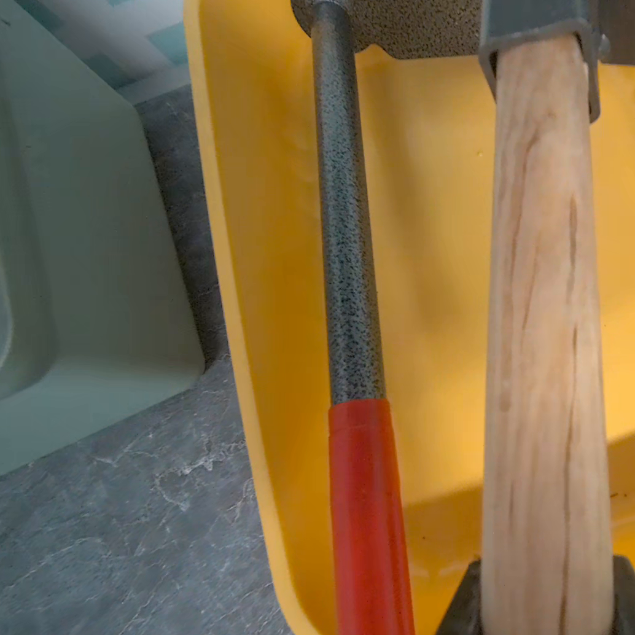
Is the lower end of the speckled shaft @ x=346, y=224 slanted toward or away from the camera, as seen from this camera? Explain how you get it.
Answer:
Ends: lower x=361, y=401; upper x=329, y=1
Axis, upper to lower (right, down, forward): [0.03, 0.93, -0.36]
Result: Toward.
